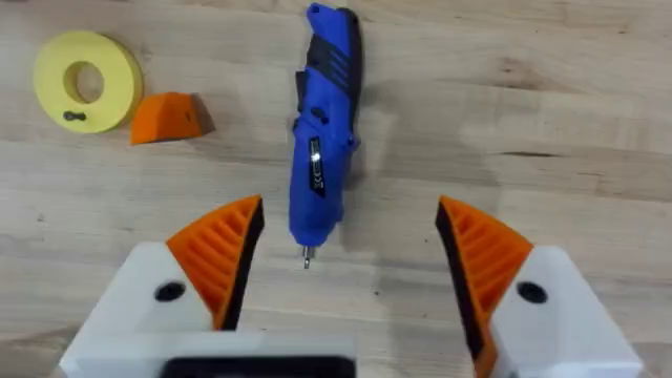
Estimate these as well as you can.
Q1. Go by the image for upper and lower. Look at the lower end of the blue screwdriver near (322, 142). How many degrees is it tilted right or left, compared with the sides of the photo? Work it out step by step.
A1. Ends: lower (306, 268); upper (340, 7)
Result: Left by 7 degrees.

